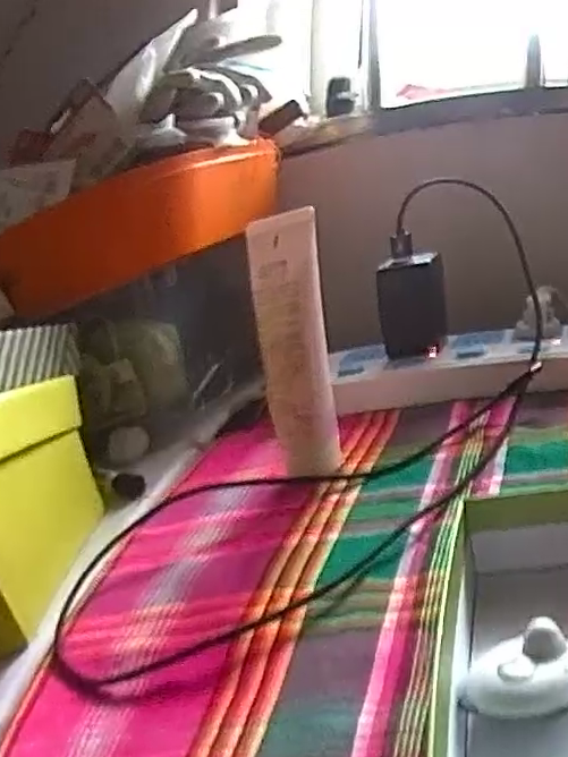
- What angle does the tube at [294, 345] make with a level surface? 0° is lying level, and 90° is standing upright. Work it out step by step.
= Ends: upper [283, 212]; lower [315, 479]
Axis, lower to upper (right, down, forward): [-0.20, -0.96, -0.17]
Up: [-0.25, -0.93, -0.25]
Result: 84 degrees
